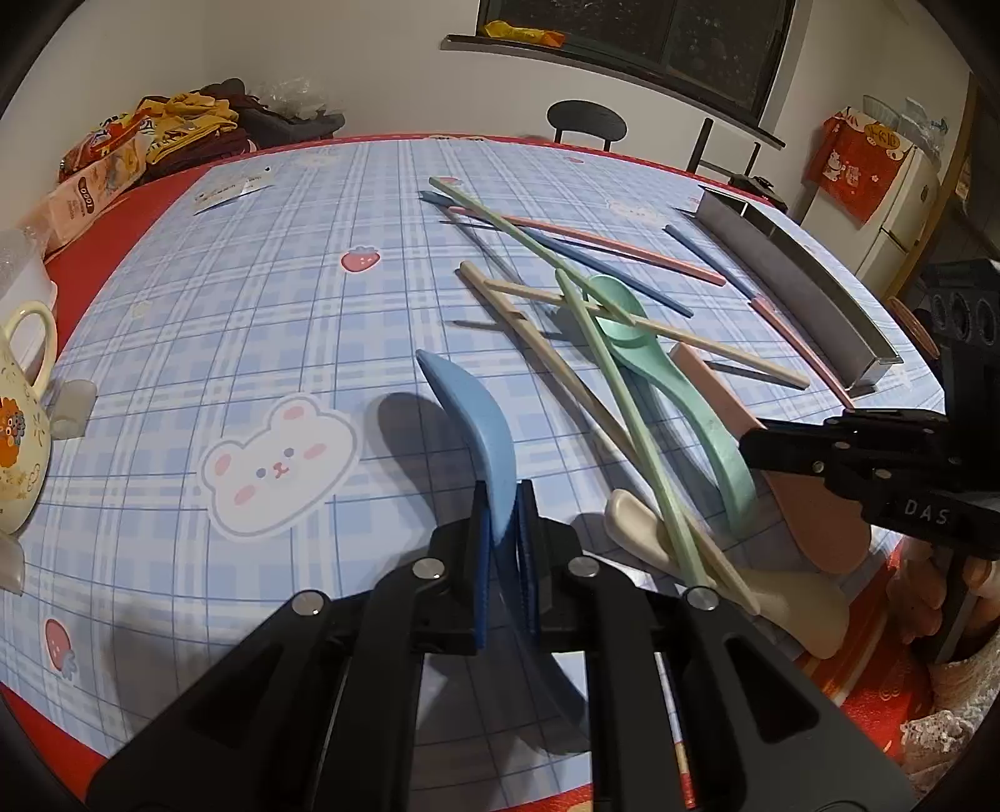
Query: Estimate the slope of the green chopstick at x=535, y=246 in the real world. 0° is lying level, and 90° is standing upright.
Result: 4 degrees
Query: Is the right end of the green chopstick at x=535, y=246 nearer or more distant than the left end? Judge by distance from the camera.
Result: nearer
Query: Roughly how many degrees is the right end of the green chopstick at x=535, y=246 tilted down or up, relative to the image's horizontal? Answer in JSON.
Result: {"direction": "down", "degrees": 36}
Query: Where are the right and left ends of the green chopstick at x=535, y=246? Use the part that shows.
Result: x=634, y=324 and x=429, y=177
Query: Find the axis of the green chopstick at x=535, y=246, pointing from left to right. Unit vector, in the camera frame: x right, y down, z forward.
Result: [0.51, 0.68, -0.53]
